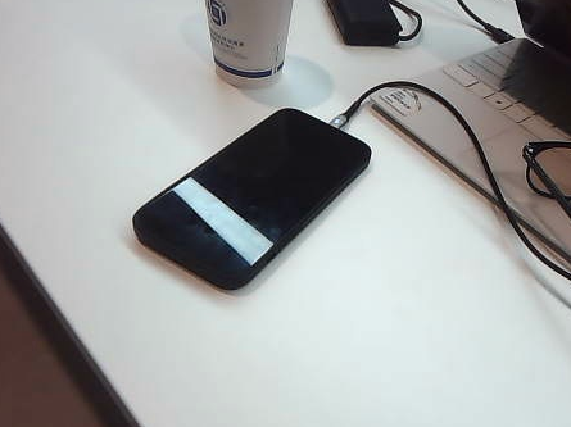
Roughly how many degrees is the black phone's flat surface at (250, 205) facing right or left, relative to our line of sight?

Right by 1°.

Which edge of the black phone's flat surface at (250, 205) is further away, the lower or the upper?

The upper edge.

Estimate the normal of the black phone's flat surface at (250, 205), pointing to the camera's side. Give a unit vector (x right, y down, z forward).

x=0.05, y=-0.71, z=-0.70

